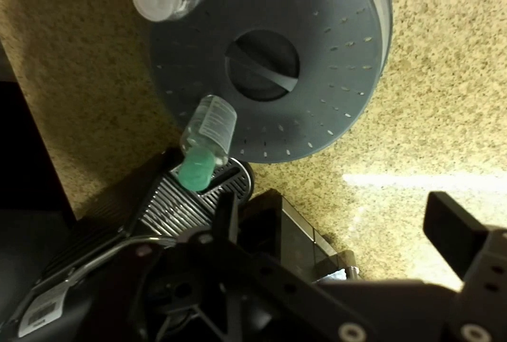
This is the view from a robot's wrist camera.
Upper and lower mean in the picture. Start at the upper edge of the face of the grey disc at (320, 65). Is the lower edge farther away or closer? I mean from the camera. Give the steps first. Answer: Normal (right, down, forward): x=-0.08, y=0.57, z=-0.82
Result: farther away
